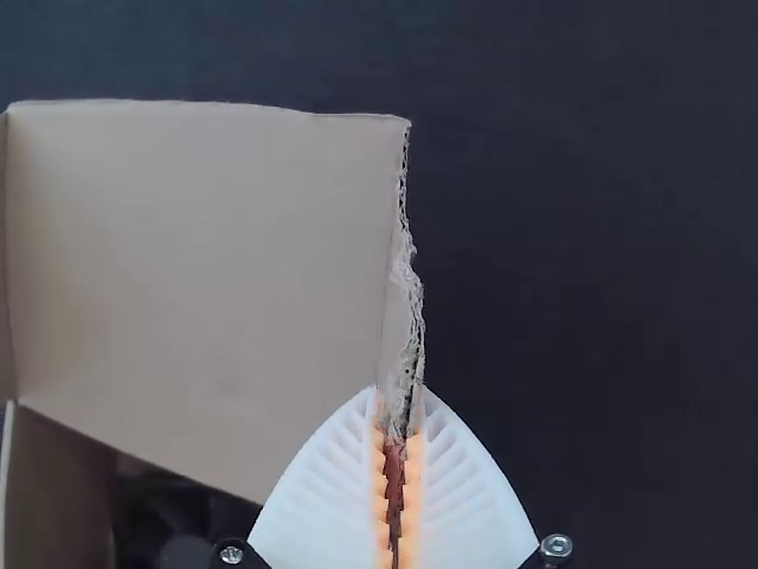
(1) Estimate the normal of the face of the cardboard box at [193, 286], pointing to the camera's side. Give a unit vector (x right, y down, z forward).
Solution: x=-0.30, y=0.20, z=-0.93
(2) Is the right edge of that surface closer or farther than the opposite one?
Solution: Closer.
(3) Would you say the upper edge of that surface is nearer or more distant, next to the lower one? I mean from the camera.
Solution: Nearer.
